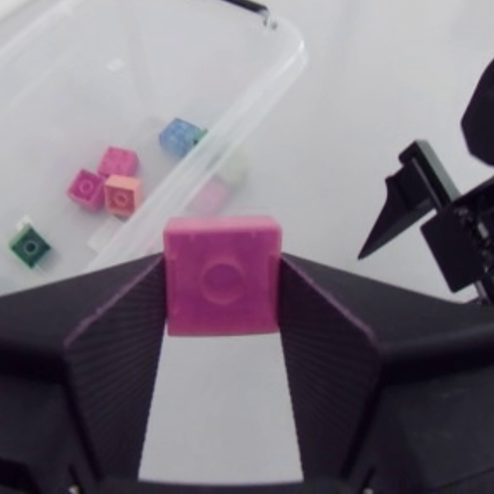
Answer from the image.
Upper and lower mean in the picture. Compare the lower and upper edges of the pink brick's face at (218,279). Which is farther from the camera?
the lower edge
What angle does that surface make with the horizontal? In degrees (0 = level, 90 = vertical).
35°
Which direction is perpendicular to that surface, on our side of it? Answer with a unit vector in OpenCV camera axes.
[0.08, 0.28, -0.96]
